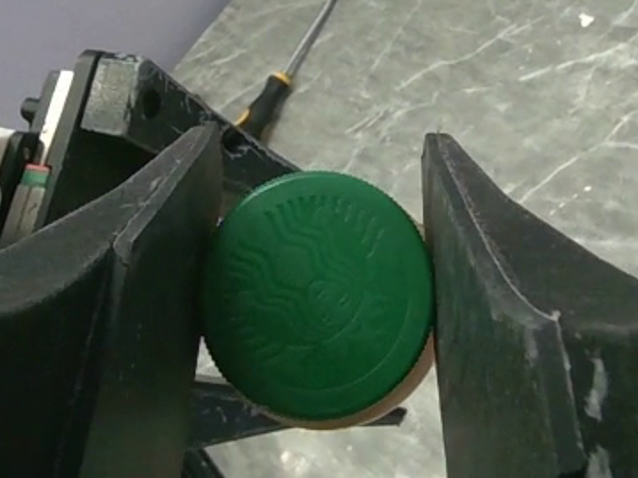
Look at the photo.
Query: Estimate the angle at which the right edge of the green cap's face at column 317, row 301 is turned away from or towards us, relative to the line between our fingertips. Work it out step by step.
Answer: Normal (right, down, forward): [-0.11, -0.02, -0.99]
Line between the fingertips: [1.00, 0.01, -0.05]
Result: Towards by 3 degrees.
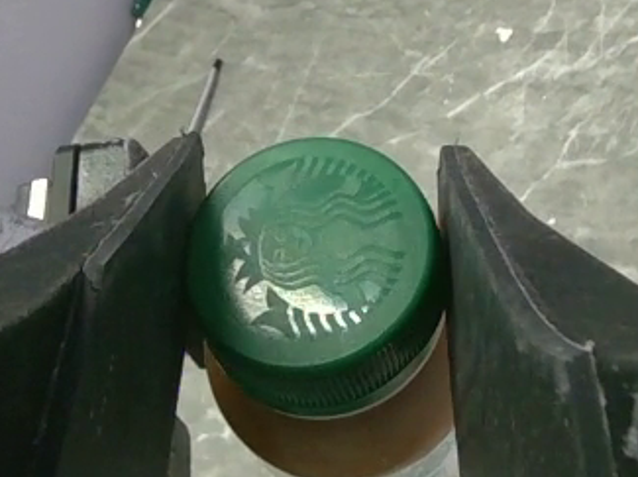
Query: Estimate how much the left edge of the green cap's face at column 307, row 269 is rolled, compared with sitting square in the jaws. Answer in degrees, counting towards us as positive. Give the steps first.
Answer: Normal (right, down, forward): [-0.24, -0.42, -0.88]
Line between the fingertips: [1.00, 0.01, -0.05]
Result: -12
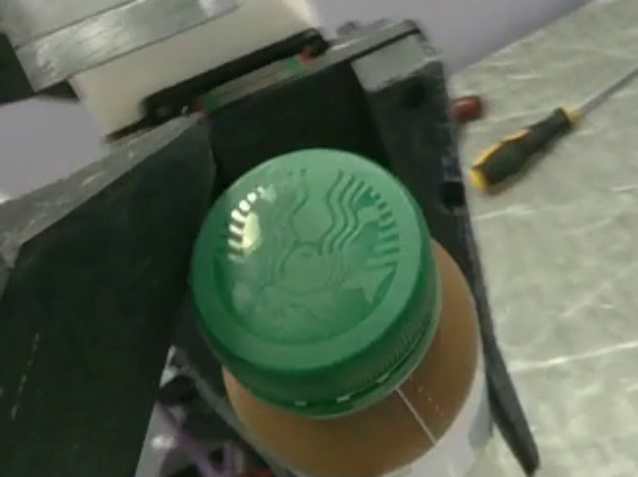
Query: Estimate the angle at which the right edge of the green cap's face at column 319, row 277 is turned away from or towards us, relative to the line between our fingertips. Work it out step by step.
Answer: Normal (right, down, forward): [-0.22, -0.28, -0.93]
Line between the fingertips: [0.98, 0.02, -0.18]
Result: Towards by 3 degrees.
